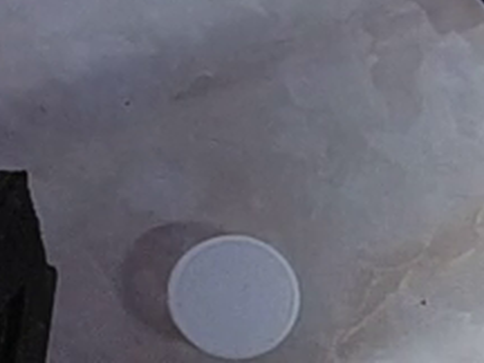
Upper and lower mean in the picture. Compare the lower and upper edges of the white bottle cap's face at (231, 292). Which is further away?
Upper.
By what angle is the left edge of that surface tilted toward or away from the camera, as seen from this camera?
Toward by 7°.
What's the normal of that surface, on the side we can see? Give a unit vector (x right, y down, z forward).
[0.13, -0.42, -0.90]
